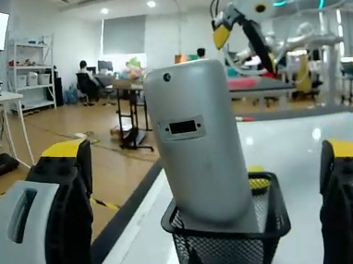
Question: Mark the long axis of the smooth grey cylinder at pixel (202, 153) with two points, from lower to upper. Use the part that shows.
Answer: (225, 240) and (184, 63)

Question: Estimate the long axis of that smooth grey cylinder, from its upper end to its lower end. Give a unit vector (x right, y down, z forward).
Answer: [0.20, 0.96, 0.17]

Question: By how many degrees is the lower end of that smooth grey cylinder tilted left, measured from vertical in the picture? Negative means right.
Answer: -13

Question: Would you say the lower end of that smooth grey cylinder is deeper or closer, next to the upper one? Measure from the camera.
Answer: deeper

